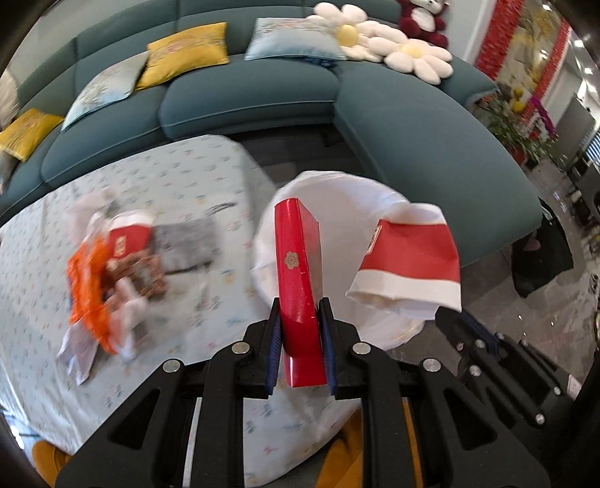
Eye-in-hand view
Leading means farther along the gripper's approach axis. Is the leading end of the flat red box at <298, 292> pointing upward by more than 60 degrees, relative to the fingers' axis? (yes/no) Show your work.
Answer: Ends: upper <292, 197>; lower <305, 387>
Axis, lower to upper (right, down, forward): (-0.07, -0.92, 0.39)
Fingers: (-0.01, -0.26, 0.96)
Result: no
